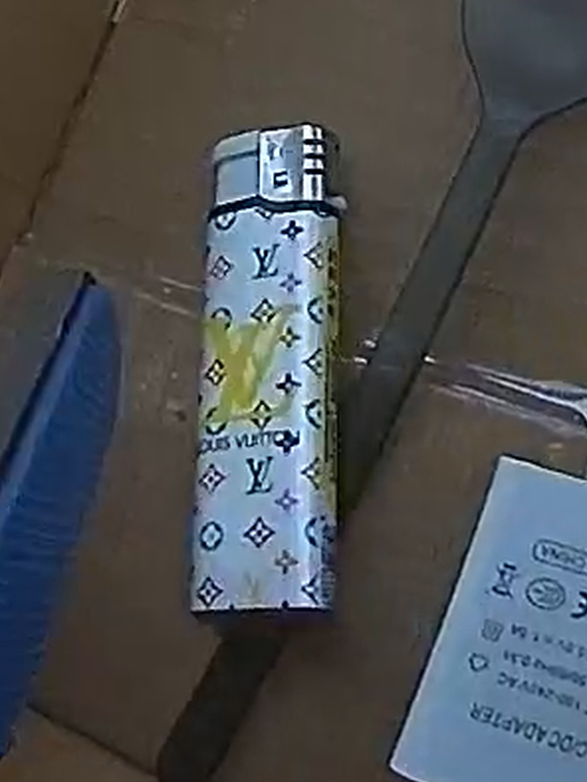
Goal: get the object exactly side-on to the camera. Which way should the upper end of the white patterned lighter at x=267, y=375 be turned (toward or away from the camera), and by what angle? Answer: Turn it toward the camera by 11°
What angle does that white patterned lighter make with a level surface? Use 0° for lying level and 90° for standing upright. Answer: 1°
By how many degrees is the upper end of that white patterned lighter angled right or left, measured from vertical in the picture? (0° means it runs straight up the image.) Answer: Right by 1°
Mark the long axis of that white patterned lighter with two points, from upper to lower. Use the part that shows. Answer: x=275, y=126 and x=262, y=623
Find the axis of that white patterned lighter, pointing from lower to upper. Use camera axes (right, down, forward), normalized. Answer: x=0.02, y=-0.98, z=0.18
